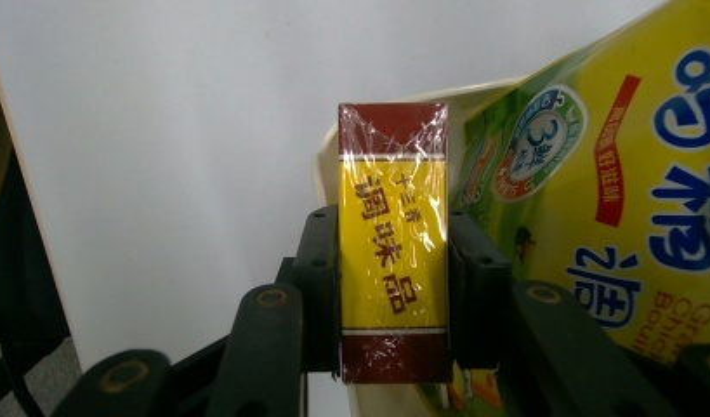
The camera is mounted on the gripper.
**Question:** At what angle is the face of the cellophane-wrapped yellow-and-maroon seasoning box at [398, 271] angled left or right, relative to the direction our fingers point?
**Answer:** left by 2°

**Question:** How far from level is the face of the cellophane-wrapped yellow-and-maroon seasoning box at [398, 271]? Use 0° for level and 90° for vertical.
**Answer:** 9°

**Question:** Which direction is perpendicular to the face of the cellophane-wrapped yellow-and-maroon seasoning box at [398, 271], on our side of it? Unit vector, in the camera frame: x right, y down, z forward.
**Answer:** x=-0.02, y=-0.05, z=-1.00

